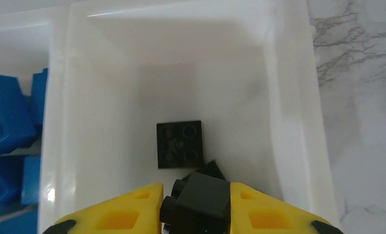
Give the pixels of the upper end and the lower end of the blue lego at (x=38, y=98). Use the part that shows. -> (x=40, y=67) and (x=36, y=129)
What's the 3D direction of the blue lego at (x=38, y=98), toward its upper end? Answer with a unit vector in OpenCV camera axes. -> x=-0.09, y=-0.98, z=0.19
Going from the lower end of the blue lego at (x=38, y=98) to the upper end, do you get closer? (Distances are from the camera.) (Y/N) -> N
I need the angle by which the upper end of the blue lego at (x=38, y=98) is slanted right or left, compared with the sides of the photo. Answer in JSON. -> {"direction": "right", "degrees": 4}
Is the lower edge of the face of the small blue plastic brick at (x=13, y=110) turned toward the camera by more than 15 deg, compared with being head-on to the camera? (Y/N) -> Y
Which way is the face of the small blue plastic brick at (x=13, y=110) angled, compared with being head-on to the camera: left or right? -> right
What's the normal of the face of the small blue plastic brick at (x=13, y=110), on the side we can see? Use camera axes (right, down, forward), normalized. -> x=0.79, y=-0.47, z=-0.40
